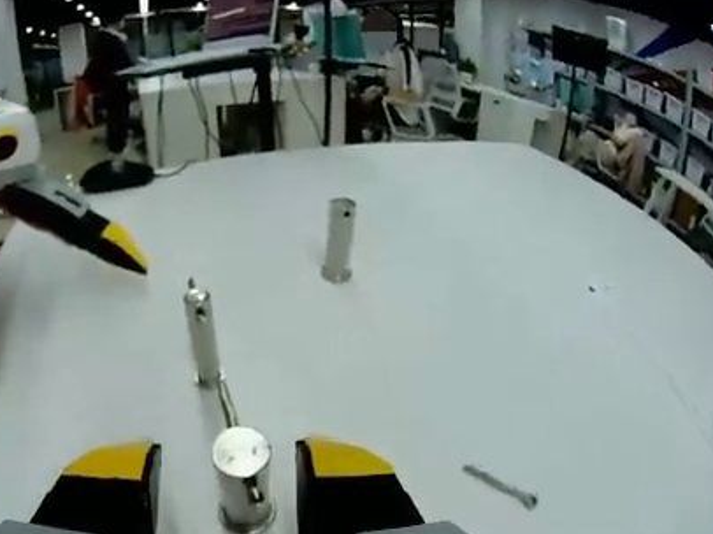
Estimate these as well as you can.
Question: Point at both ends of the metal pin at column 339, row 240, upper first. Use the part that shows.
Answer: column 343, row 197 and column 335, row 282

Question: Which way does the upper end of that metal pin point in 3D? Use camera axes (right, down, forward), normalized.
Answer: (0.13, -0.84, -0.53)

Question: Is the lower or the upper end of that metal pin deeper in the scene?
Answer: Lower

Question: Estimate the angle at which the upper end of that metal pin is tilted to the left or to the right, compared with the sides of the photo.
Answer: Right by 6 degrees

